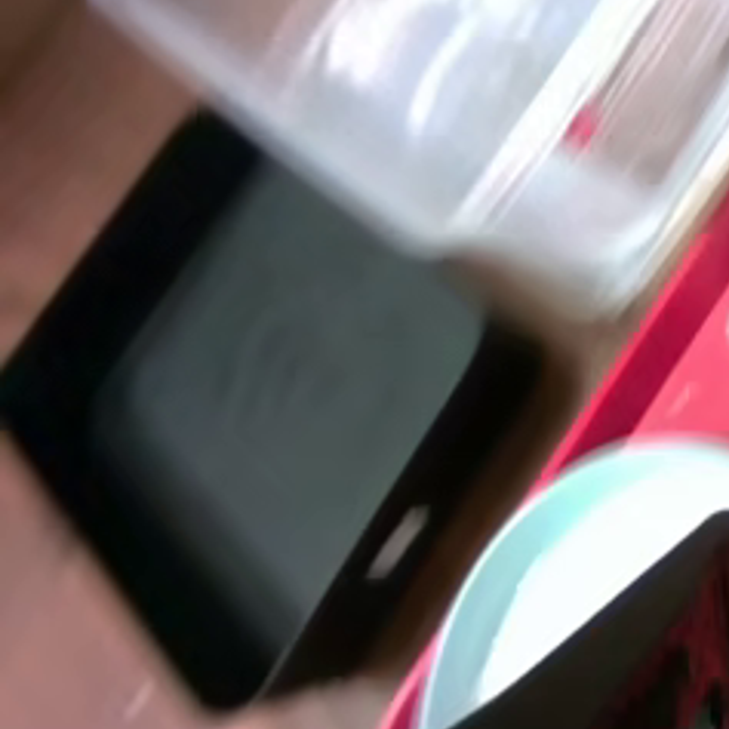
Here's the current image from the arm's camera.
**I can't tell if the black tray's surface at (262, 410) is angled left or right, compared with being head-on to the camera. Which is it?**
left

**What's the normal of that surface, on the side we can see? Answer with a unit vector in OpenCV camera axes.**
x=-0.75, y=-0.23, z=-0.62

